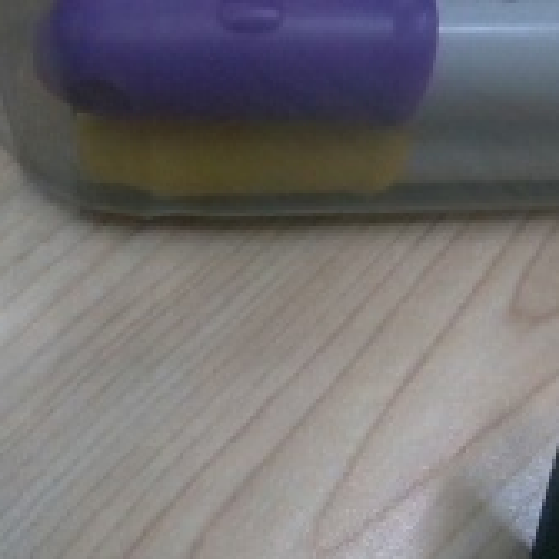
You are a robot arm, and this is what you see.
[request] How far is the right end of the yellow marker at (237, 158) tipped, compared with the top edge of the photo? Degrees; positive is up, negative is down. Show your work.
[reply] Ends: right (406, 165); left (77, 153)
Result: -2
